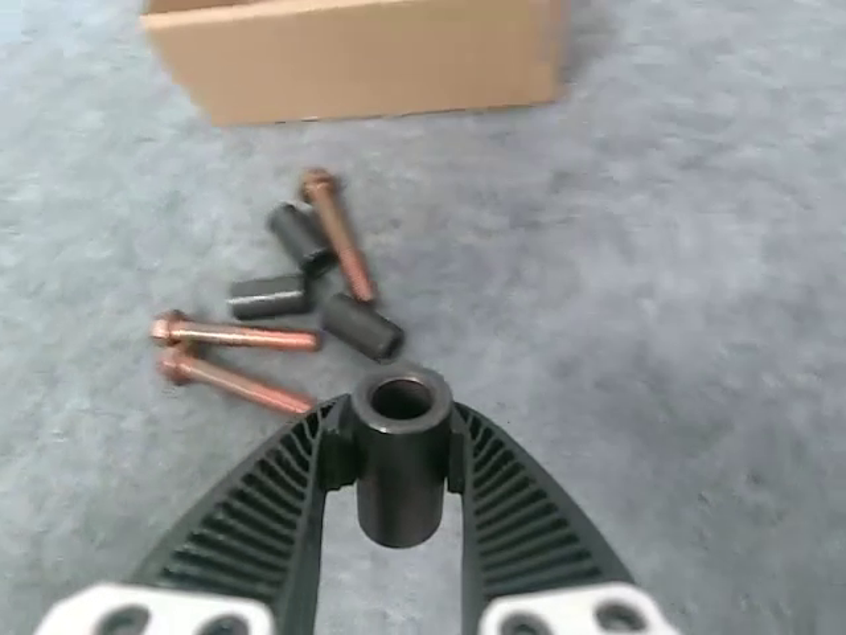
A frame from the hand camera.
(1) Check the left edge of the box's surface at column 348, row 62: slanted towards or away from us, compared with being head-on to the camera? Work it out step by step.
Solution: Normal (right, down, forward): (-0.09, 0.92, -0.37)
Result: away
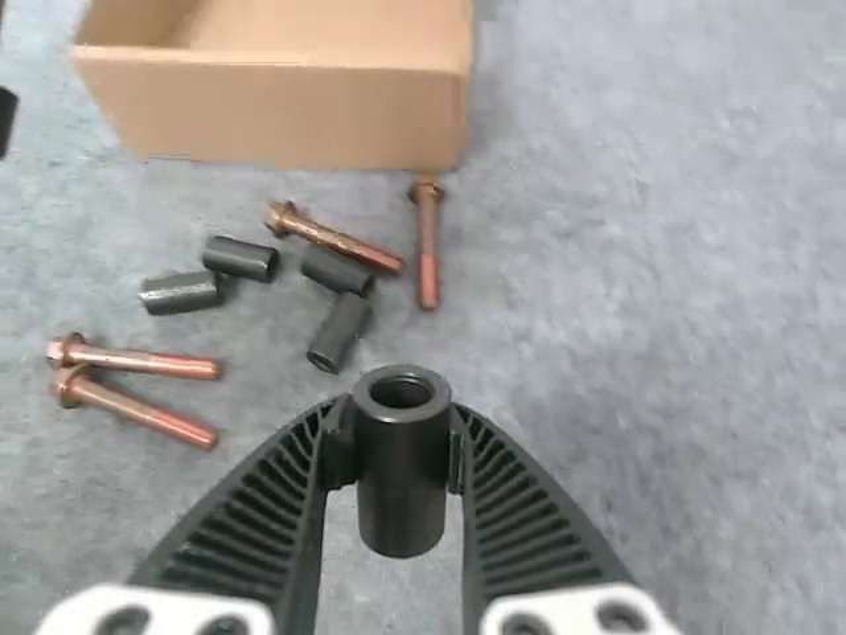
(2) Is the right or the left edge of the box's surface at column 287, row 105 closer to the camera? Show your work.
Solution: Normal (right, down, forward): (-0.07, 0.87, -0.49)
Result: right
